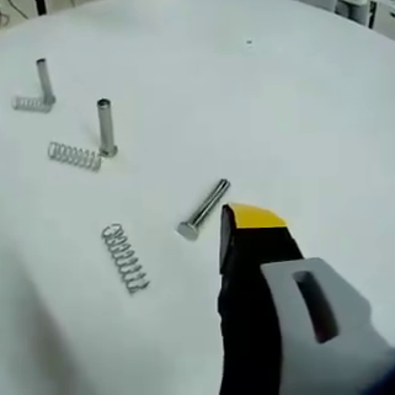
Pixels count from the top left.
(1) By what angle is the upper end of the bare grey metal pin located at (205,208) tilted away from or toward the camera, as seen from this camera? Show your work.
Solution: Ends: upper (226,180); lower (183,236)
Axis, lower to upper (right, down, forward): [0.53, -0.66, 0.53]
Result: away by 32 deg
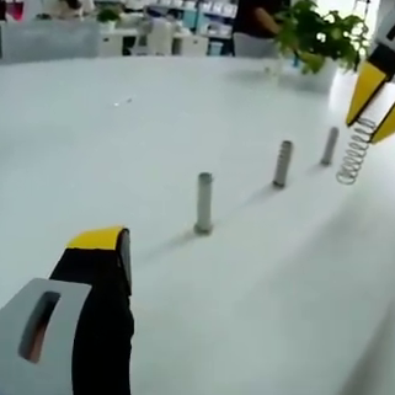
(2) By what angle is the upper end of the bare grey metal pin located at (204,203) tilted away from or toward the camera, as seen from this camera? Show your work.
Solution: Ends: upper (206,172); lower (203,234)
Axis, lower to upper (right, down, forward): [0.04, -0.79, -0.61]
Result: toward by 40 deg
